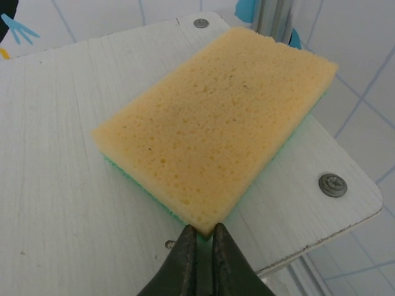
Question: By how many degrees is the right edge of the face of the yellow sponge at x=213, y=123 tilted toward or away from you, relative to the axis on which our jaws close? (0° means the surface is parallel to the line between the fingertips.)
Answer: toward by 1 degree

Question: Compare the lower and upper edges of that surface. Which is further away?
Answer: upper

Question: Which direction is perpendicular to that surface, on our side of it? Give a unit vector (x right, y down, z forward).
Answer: [-0.04, -0.56, -0.83]

